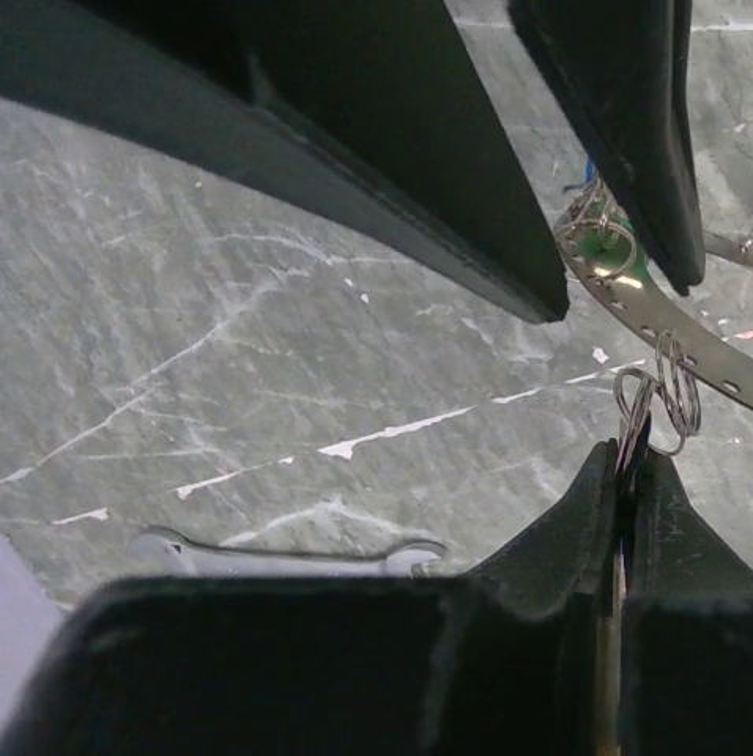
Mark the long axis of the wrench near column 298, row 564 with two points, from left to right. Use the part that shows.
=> column 126, row 559 and column 442, row 568
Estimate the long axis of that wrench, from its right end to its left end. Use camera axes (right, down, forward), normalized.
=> (-0.81, 0.04, 0.59)
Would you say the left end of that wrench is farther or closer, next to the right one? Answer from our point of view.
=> Farther
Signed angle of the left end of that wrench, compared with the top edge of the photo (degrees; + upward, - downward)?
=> 2
